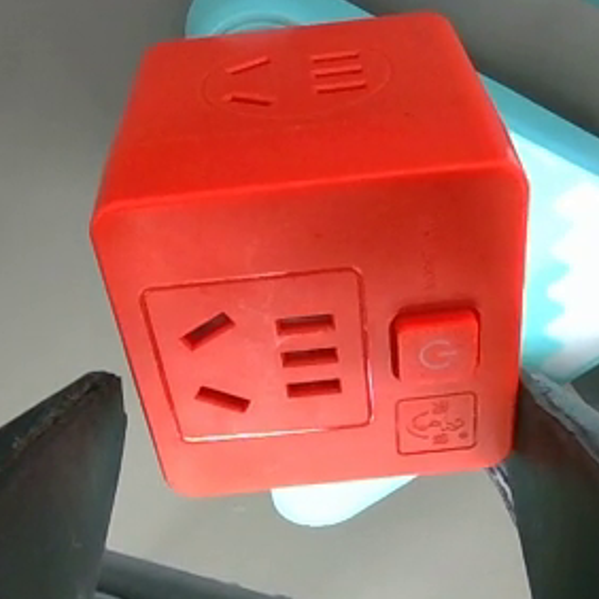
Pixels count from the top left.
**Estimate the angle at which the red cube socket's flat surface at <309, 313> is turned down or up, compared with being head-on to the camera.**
down by 36 degrees

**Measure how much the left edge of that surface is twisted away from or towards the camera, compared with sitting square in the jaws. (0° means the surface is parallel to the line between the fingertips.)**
towards the camera by 4 degrees

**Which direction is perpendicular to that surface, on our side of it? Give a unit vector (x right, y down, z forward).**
x=0.06, y=0.57, z=-0.82

